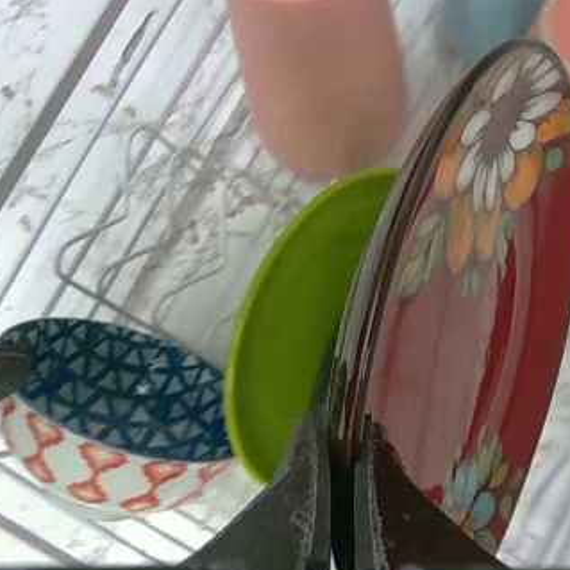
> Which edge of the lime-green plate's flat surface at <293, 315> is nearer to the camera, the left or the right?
The left edge
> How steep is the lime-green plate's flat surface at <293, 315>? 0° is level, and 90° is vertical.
56°
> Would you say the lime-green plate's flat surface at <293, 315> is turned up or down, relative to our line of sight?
Down
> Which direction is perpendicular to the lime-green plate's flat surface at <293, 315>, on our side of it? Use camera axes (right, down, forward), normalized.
x=0.62, y=0.24, z=-0.75
